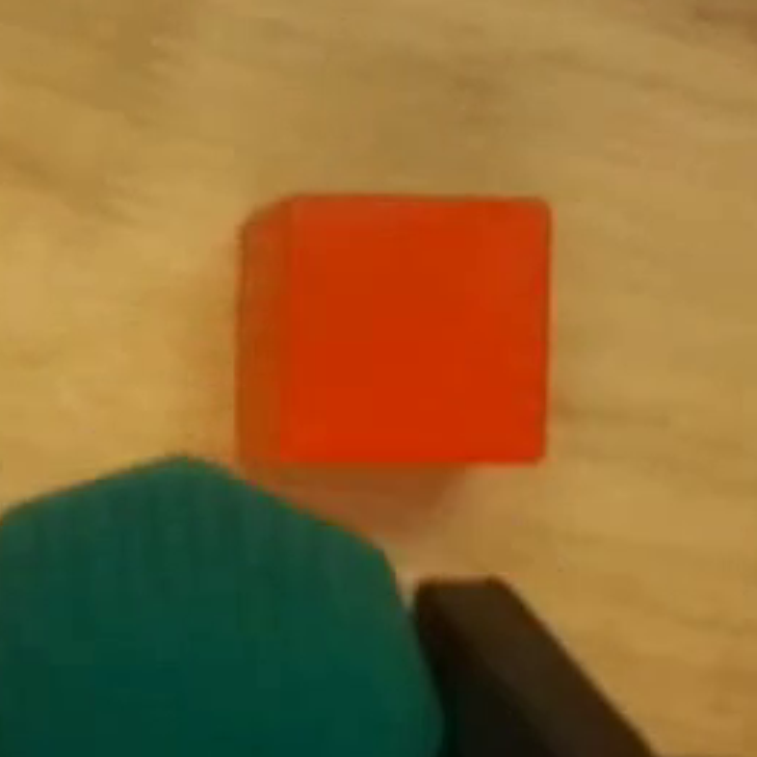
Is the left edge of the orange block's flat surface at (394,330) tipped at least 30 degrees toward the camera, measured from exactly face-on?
no

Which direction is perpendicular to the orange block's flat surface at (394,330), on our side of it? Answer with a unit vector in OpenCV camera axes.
(0.23, 0.01, -0.97)

